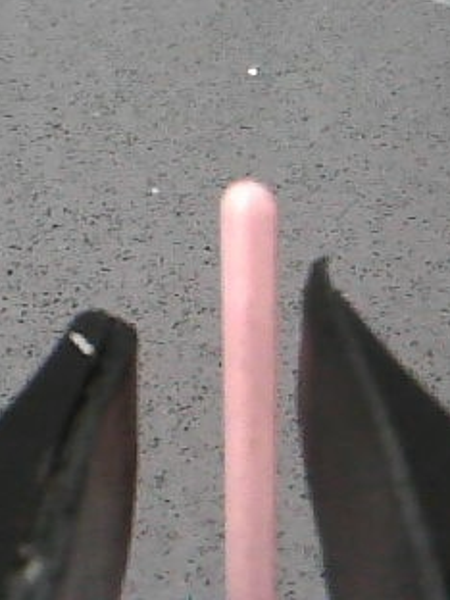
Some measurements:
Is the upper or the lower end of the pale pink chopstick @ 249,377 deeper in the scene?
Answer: lower
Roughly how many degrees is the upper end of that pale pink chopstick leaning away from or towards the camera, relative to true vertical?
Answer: away by 30 degrees
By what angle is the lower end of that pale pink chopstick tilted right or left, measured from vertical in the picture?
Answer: 0 degrees
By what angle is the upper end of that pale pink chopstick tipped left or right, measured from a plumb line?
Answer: left by 2 degrees
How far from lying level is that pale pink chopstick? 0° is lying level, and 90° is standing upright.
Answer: 60 degrees
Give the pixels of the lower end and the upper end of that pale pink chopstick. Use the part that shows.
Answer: 250,599 and 249,181
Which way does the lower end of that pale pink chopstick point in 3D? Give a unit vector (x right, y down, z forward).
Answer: [0.00, 0.96, 0.27]
